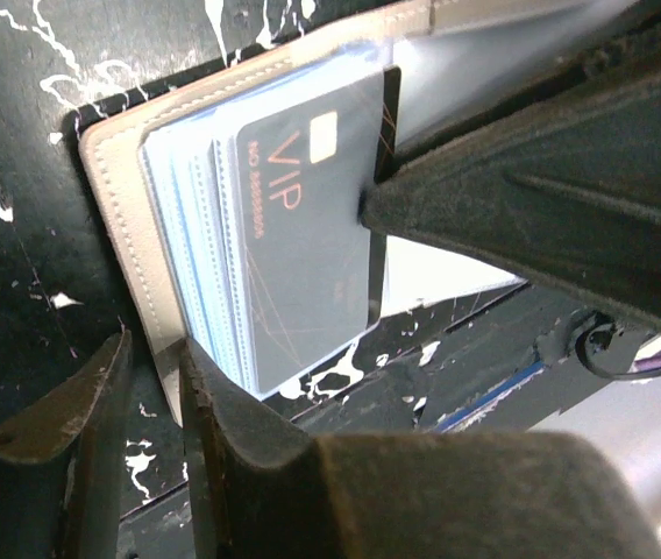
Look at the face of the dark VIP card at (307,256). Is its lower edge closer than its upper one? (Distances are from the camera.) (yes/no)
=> no
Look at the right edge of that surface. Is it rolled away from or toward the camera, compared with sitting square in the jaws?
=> away from the camera
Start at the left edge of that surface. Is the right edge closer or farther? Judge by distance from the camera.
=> farther
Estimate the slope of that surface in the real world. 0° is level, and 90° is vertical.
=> 2°
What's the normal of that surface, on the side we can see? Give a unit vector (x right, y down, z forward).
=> (0.61, 0.47, -0.64)
